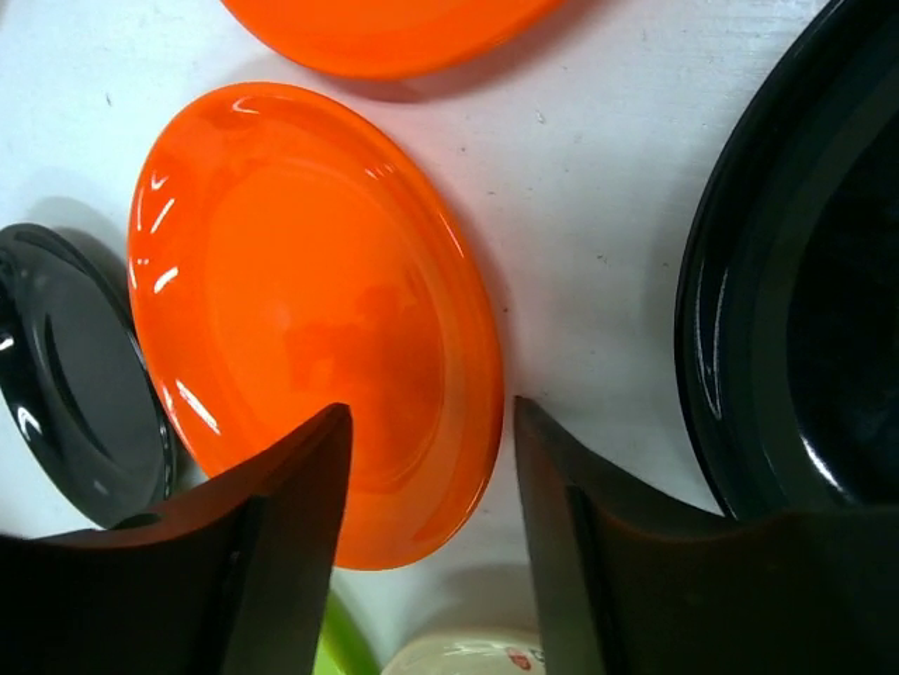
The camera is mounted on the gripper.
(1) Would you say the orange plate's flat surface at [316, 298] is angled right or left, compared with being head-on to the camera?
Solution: Left.
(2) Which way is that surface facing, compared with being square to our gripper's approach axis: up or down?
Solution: Up.
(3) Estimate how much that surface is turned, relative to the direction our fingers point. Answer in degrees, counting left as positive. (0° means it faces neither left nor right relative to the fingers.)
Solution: 33
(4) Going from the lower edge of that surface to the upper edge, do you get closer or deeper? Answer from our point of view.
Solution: Closer.
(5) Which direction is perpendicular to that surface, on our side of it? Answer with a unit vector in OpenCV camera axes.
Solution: [-0.50, 0.30, -0.81]
